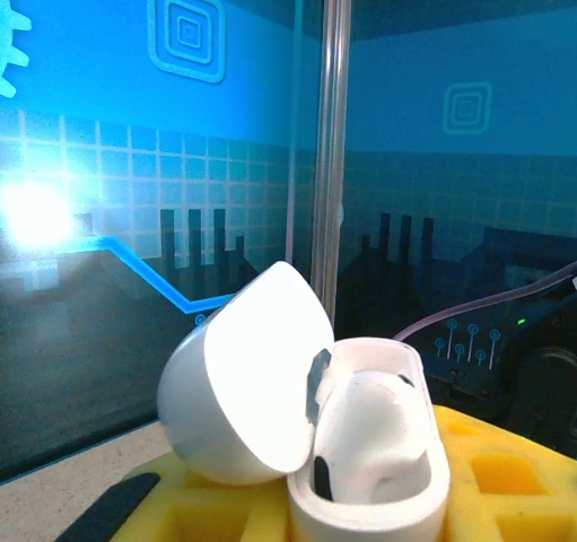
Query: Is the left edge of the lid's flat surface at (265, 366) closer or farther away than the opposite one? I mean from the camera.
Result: closer
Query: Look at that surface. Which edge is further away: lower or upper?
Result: upper
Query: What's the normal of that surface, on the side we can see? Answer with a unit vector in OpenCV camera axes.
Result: [0.77, -0.47, -0.44]
